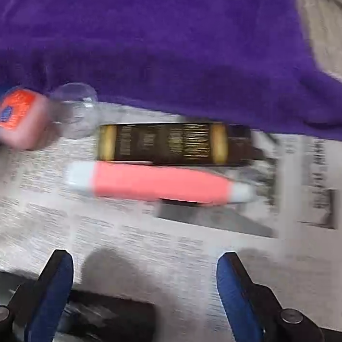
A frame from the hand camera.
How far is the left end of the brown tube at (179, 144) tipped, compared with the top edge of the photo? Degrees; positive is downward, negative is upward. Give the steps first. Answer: Ends: left (97, 144); right (260, 146)
Result: -1
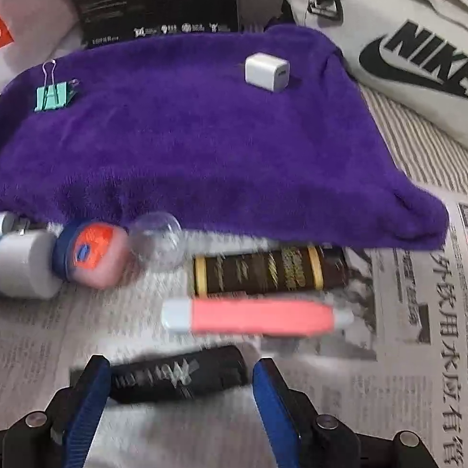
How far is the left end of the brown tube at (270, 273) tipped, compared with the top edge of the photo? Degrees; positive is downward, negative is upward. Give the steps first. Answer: Ends: left (192, 279); right (348, 266)
Result: 5
